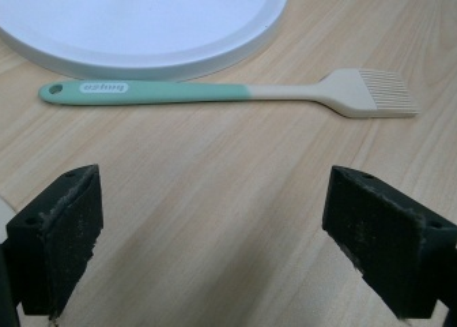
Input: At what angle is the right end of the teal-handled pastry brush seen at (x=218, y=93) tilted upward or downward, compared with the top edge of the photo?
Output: 0°
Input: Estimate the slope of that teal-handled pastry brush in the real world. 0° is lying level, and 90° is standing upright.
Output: 0°
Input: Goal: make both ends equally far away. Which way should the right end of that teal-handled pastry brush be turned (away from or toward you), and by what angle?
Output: Turn it 15° toward me
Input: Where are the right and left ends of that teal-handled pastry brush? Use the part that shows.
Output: (x=421, y=91) and (x=38, y=94)
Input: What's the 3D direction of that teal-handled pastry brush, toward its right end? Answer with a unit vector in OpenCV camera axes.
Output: (0.97, -0.03, 0.22)
